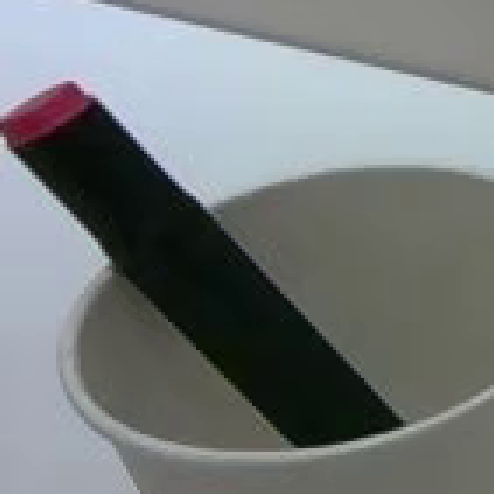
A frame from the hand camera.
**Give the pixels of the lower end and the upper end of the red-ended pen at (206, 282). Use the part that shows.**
(364, 451) and (33, 99)

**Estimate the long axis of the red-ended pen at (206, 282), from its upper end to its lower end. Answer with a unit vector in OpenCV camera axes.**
x=0.60, y=0.76, z=0.25

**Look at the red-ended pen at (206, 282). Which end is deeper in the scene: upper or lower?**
lower

